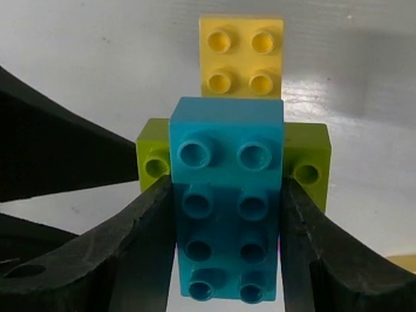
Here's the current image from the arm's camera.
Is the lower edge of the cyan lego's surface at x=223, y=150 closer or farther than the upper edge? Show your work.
Normal (right, down, forward): [-0.12, 0.40, -0.91]
Result: farther
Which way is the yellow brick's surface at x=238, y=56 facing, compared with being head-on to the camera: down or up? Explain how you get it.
Normal (right, down, forward): [-0.11, 0.45, -0.89]
Result: down
